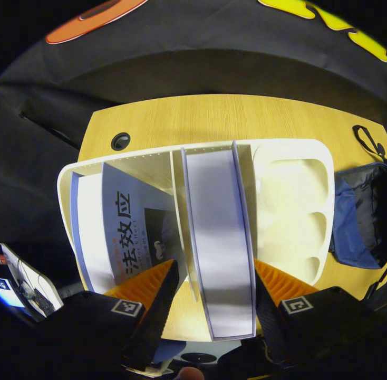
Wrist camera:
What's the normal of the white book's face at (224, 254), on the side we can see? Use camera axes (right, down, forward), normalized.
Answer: (-0.16, -0.16, -0.97)
